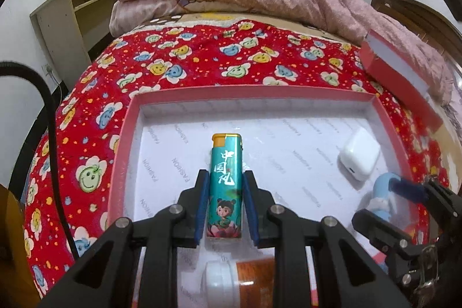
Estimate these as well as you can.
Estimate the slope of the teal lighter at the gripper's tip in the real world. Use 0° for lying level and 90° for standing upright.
7°
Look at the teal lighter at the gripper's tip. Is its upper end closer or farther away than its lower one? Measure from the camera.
Farther away
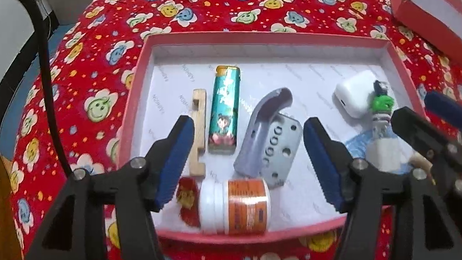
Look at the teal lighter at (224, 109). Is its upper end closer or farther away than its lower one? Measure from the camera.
Farther away
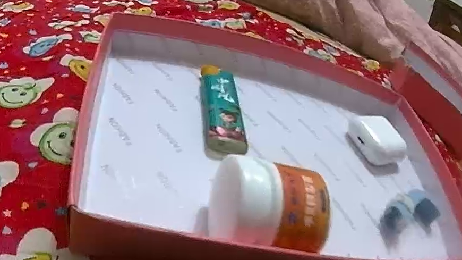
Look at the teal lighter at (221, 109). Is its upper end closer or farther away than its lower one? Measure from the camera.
Farther away
